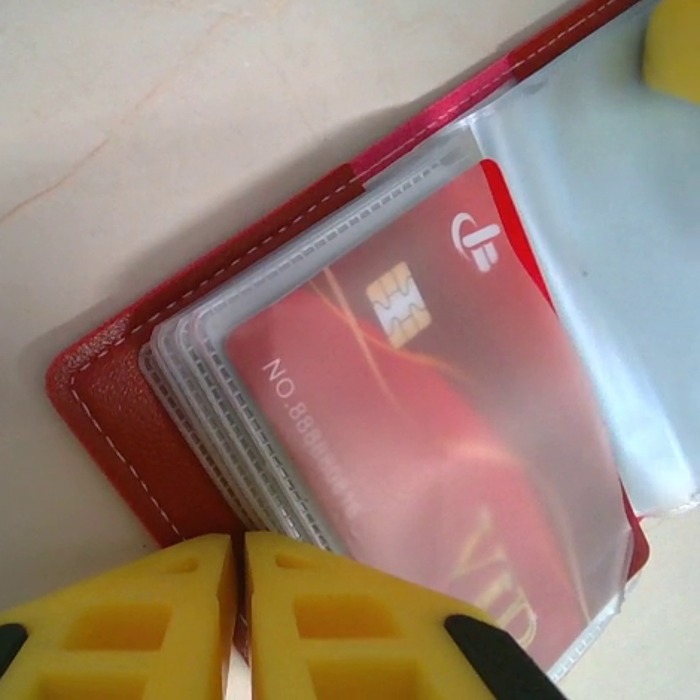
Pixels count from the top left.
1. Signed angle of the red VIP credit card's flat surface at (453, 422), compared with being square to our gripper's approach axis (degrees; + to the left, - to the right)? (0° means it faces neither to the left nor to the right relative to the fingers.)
-25
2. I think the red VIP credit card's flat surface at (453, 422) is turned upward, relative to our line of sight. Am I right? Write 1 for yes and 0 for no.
0
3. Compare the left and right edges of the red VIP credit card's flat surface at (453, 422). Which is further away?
Right
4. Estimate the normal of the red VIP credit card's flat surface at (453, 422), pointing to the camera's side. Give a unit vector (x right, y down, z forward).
x=0.57, y=0.09, z=-0.82
